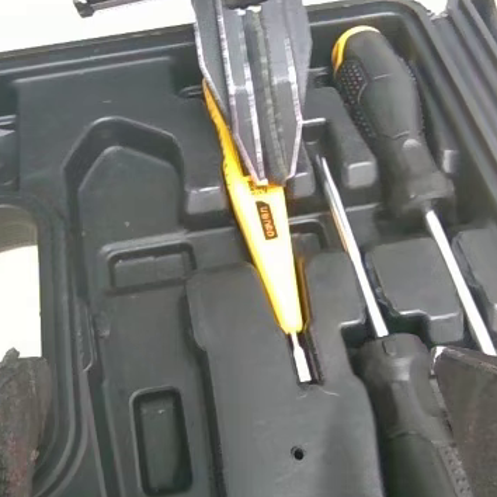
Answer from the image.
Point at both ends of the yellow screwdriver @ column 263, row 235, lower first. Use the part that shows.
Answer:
column 317, row 379 and column 205, row 84
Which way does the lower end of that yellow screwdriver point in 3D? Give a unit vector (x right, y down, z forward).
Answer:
[0.30, 0.83, -0.47]
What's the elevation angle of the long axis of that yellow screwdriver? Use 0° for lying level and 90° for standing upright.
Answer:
4 degrees
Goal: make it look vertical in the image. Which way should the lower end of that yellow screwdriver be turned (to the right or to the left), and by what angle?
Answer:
Turn it to the left by 21 degrees
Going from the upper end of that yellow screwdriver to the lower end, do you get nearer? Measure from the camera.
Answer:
Yes
